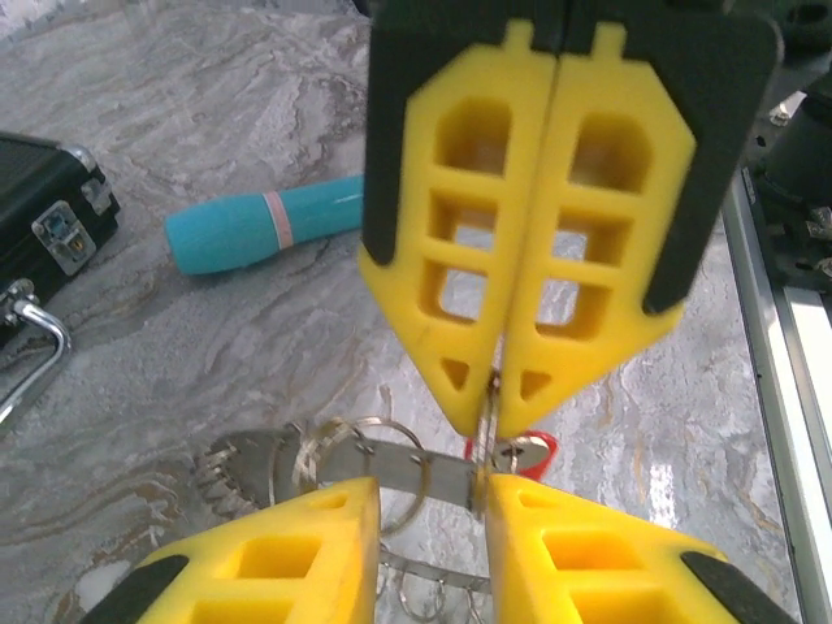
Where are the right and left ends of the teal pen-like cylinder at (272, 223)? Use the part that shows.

(367, 198) and (170, 250)

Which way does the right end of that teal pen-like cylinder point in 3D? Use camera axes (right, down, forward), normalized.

[0.87, -0.32, 0.37]

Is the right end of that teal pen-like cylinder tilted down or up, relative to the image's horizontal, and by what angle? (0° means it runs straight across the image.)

15 degrees up

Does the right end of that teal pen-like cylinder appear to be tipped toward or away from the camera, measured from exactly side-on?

away

